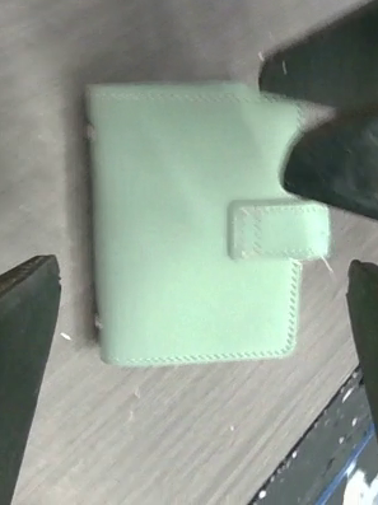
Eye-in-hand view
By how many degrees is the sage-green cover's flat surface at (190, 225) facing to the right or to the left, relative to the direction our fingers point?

to the right by 8 deg

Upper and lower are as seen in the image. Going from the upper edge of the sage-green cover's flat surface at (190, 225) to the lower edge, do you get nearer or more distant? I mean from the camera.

more distant

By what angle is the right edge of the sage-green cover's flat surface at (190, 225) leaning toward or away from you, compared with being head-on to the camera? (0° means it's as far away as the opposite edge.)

away from me by 4 deg

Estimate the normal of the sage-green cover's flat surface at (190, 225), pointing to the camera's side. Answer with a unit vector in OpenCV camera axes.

(0.07, 0.30, -0.95)

